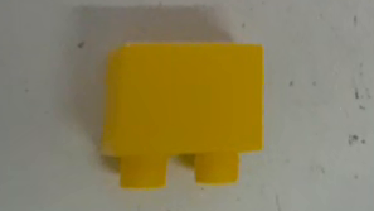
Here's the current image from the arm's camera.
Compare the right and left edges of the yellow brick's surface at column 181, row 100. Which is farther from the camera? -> right
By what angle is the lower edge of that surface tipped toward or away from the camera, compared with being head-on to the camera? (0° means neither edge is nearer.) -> 1° away
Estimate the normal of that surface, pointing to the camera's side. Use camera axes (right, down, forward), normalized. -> (0.30, 0.02, -0.95)
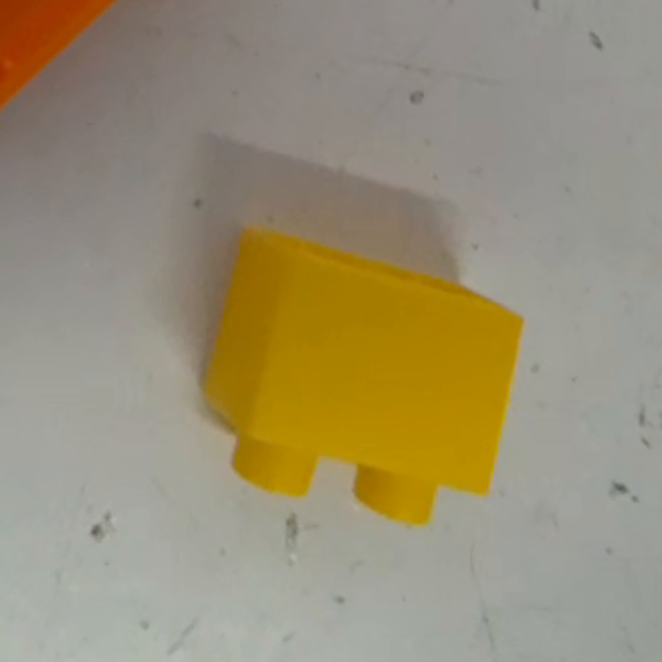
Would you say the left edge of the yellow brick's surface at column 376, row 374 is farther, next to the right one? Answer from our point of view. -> nope
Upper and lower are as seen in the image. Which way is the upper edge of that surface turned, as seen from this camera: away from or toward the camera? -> toward
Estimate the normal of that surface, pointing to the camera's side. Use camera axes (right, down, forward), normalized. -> (0.40, 0.27, -0.87)
